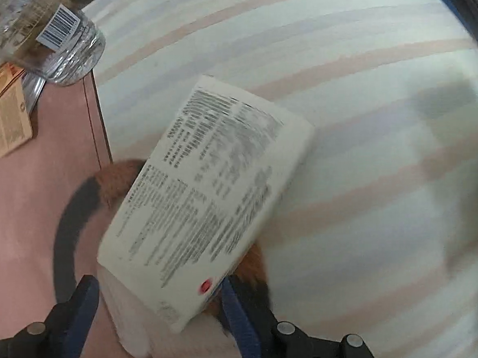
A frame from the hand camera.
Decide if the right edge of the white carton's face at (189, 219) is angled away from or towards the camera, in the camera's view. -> towards the camera
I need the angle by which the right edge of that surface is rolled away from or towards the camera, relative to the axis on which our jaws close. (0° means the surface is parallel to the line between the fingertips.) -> 27 degrees towards the camera
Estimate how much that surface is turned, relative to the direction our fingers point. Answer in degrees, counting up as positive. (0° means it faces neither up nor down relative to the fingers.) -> 23
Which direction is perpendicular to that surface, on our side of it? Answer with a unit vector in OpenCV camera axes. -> (-0.15, -0.25, -0.96)
